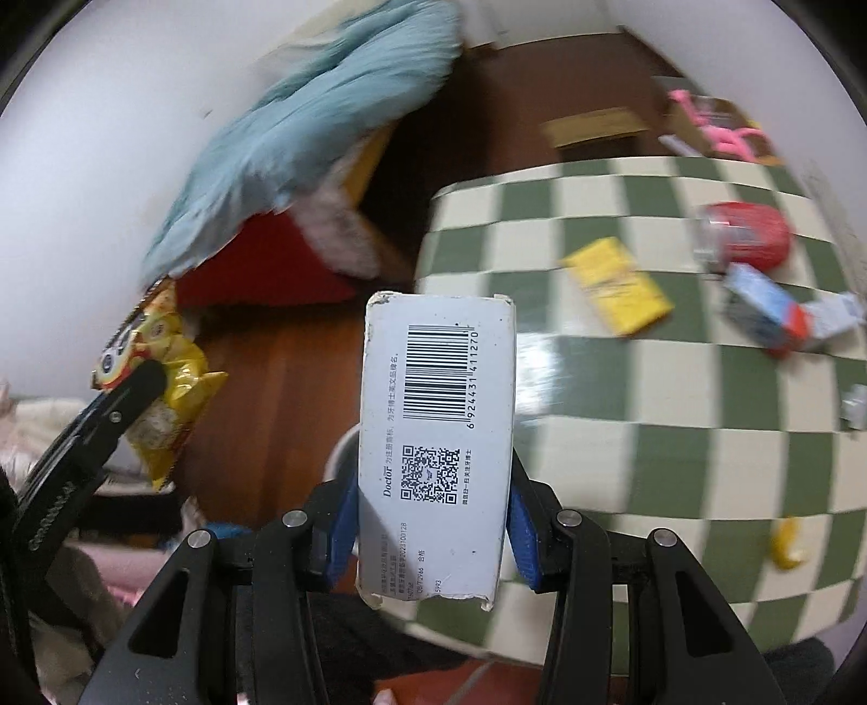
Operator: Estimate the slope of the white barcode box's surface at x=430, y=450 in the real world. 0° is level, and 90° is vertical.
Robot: 24 degrees
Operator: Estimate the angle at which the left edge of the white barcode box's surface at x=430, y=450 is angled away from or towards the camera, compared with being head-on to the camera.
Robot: away by 7 degrees
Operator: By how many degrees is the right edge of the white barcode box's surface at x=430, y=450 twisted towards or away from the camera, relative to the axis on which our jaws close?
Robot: towards by 7 degrees
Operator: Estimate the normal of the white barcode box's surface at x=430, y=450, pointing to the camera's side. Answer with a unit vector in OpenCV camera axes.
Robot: (-0.12, -0.17, -0.98)
